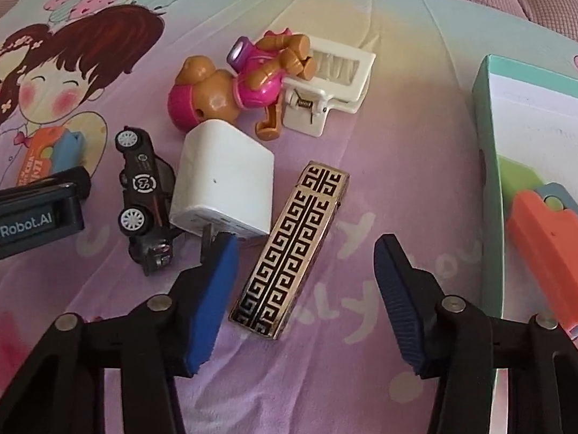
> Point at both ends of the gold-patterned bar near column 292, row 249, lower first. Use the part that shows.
column 253, row 331 and column 330, row 166
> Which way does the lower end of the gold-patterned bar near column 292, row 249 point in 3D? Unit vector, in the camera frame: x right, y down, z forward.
(-0.41, 0.85, -0.32)
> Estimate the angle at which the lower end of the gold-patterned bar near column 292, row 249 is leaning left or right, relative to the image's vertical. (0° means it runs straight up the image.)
Left by 25 degrees.
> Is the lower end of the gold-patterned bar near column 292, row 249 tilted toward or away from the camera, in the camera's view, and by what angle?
Toward by 15 degrees.
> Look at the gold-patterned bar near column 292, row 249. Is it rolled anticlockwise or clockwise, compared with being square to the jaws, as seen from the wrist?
Clockwise.
